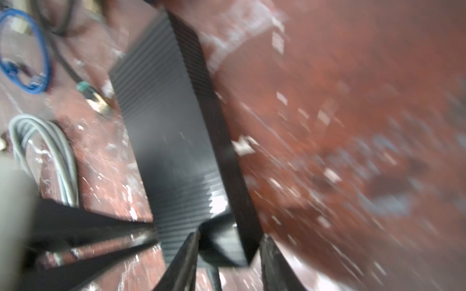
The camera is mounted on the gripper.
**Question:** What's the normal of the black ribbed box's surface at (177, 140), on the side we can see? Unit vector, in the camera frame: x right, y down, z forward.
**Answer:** (-0.42, 0.10, -0.90)

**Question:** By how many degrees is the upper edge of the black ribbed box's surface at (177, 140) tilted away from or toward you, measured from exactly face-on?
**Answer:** 6 deg toward

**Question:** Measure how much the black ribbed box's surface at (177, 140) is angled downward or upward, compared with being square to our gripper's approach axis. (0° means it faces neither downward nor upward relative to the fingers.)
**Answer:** 20 deg up

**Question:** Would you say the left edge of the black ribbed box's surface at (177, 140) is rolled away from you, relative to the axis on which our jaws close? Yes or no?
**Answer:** Yes

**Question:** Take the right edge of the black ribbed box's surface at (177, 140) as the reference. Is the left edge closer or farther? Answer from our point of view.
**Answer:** Farther

